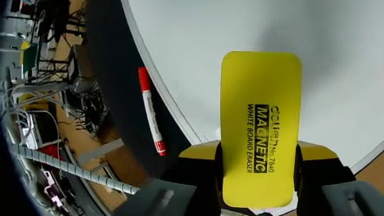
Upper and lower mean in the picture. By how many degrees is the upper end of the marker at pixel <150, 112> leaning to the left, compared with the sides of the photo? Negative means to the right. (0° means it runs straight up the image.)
13
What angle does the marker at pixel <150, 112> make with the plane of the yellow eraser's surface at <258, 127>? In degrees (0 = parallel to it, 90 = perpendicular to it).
8°
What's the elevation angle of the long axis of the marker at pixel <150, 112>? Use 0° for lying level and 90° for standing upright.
1°
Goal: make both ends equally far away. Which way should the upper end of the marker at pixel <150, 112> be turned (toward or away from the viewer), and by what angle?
turn it 5° away from the viewer
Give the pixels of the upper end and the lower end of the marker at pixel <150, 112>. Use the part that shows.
<142, 66> and <163, 156>
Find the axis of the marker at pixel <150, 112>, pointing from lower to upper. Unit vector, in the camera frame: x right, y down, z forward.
(-0.21, -0.97, -0.11)
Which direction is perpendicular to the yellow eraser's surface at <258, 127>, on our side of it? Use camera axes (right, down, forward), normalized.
(-0.34, 0.04, -0.94)
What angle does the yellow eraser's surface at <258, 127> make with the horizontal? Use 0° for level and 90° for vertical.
14°
